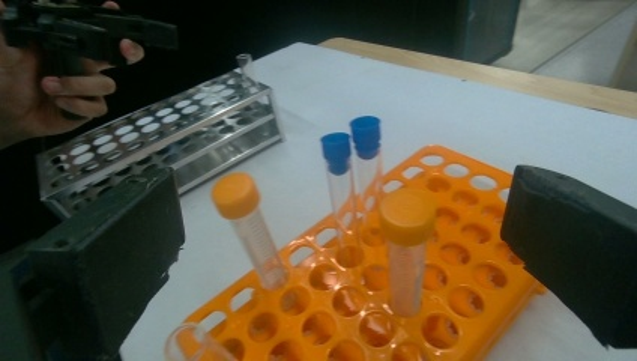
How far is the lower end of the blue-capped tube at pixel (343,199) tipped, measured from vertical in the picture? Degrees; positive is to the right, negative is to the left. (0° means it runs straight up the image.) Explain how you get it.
Ends: lower (351,267); upper (335,132)
Result: 7
